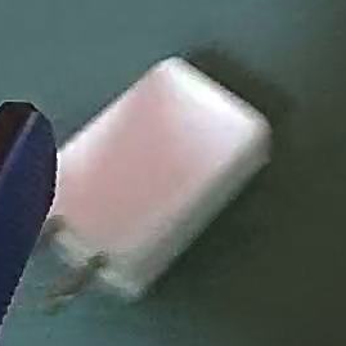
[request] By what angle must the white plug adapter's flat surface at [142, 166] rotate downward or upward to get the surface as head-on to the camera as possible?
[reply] Turn it down by 28°.
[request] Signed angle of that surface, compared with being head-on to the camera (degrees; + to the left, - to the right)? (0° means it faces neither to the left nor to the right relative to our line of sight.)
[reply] 5
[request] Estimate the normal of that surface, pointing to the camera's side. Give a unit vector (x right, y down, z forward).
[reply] [-0.04, -0.46, -0.89]
